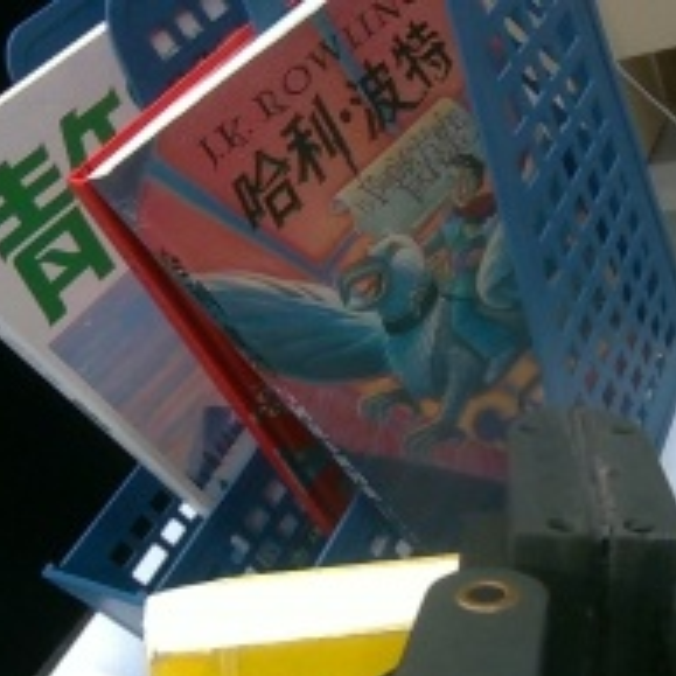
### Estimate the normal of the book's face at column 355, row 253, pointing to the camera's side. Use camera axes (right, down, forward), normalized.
(0.55, 0.07, -0.83)

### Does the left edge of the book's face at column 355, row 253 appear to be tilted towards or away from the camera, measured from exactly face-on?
Towards the camera.

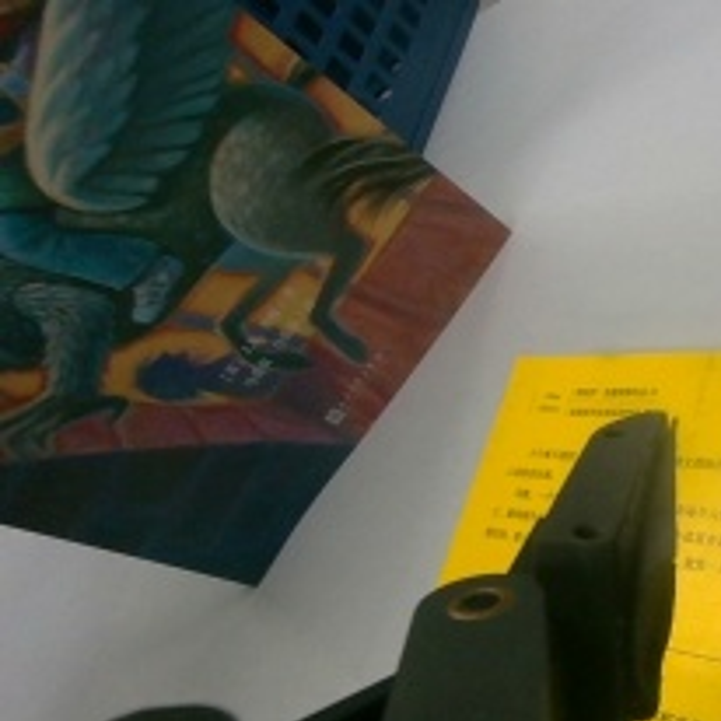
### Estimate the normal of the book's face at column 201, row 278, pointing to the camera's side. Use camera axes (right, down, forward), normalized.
(0.29, 0.37, -0.88)

